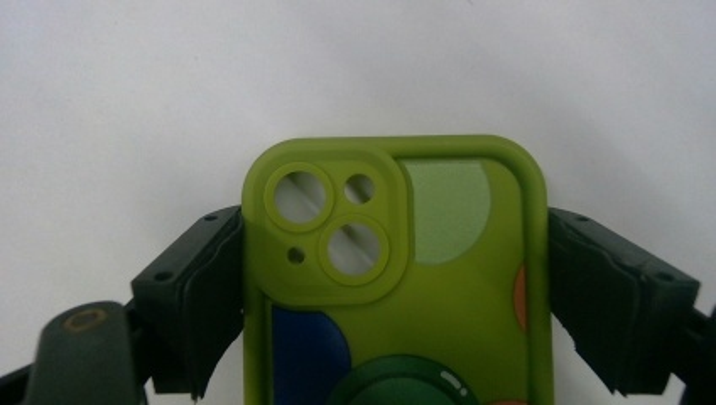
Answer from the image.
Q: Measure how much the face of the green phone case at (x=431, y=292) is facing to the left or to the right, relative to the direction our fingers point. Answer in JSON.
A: {"direction": "none", "degrees": 0}
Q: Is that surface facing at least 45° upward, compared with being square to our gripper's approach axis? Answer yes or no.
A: no
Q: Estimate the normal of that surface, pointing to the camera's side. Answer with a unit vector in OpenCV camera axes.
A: [0.00, -0.04, -1.00]
